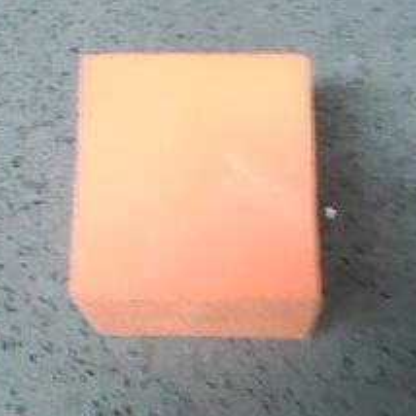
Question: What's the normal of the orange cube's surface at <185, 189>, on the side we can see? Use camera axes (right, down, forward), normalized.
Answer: x=-0.01, y=-0.28, z=-0.96

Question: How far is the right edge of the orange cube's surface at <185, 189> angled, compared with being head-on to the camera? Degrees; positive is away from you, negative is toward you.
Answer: -2

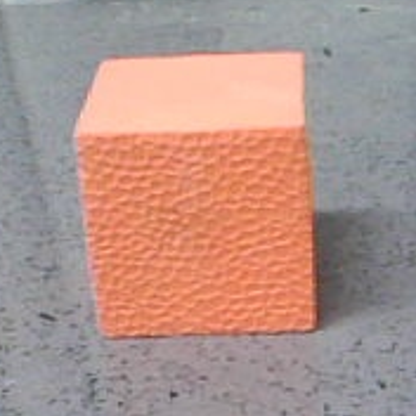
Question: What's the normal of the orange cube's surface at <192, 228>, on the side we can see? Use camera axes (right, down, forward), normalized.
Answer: x=-0.05, y=0.42, z=-0.91

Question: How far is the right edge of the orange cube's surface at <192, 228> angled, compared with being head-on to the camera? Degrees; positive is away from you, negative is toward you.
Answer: -4

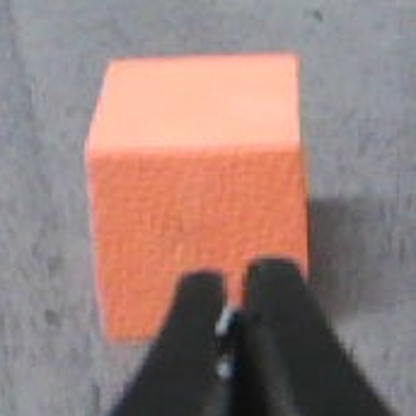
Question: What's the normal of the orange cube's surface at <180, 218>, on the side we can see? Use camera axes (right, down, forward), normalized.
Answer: x=-0.03, y=0.50, z=-0.87

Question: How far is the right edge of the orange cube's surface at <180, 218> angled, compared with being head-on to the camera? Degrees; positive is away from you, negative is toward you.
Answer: -4

